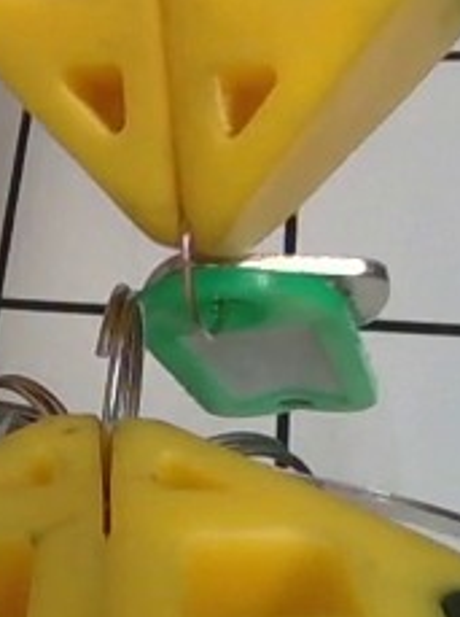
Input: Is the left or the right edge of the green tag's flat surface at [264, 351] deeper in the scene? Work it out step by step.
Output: Normal (right, down, forward): (0.10, 0.88, -0.46)
Result: The right edge.
